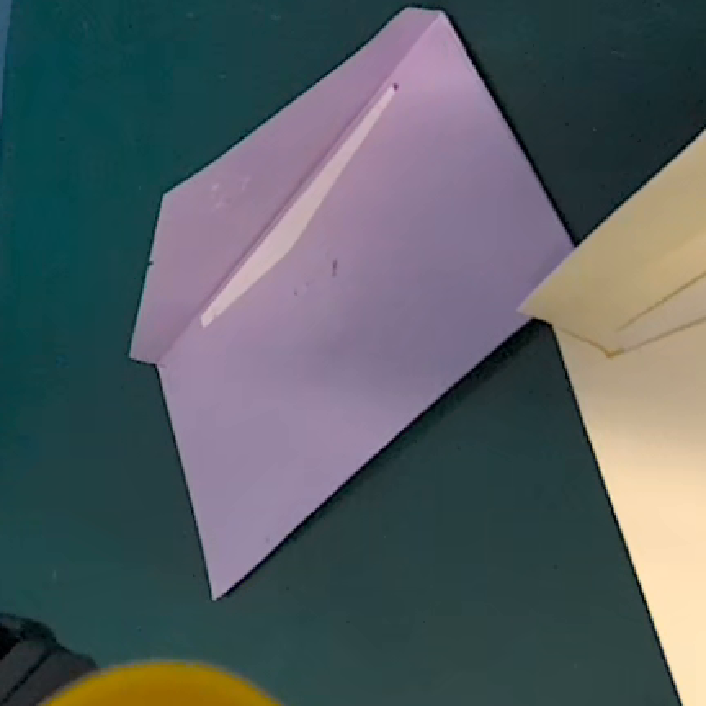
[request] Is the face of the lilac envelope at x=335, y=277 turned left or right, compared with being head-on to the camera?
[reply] Left.
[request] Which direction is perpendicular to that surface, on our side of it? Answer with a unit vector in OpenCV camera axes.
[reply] (-0.73, -0.07, -0.68)
